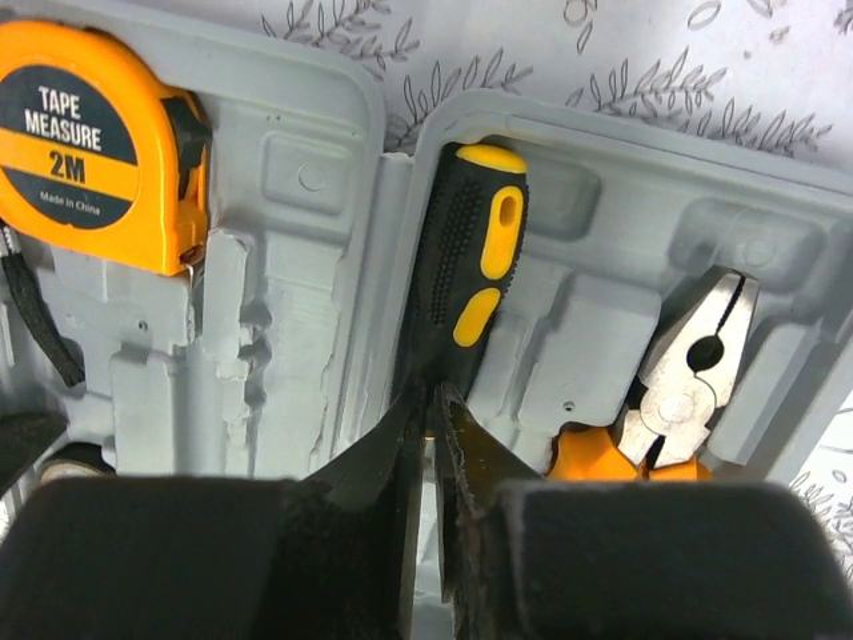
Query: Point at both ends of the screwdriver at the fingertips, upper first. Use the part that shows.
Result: [497, 145] and [426, 406]
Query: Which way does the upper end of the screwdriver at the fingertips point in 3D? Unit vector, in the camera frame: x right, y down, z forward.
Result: [0.22, -0.88, -0.42]
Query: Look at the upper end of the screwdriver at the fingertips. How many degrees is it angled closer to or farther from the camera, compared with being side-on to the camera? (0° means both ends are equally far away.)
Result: closer by 21°
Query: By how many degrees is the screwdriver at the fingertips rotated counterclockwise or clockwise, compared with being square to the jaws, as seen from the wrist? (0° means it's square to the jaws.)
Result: CW by 14°
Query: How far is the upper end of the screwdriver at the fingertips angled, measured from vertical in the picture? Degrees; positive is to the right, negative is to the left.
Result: 15
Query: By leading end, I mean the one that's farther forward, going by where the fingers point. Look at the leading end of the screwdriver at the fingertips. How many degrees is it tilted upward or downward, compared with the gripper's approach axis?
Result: up by 66°
